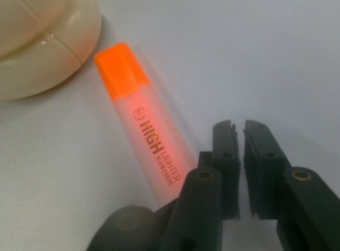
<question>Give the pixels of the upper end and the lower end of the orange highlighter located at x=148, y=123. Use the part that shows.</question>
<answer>x=108, y=47 and x=184, y=192</answer>
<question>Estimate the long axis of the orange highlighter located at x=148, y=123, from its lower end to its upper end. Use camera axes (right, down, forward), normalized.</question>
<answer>(-0.44, -0.80, 0.42)</answer>
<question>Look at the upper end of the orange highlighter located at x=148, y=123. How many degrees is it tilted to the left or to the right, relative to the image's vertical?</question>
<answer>28 degrees to the left.</answer>
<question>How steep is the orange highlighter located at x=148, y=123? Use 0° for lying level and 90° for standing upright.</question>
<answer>4 degrees.</answer>
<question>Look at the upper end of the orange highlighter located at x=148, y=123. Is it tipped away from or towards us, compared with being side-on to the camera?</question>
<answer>Away from us.</answer>
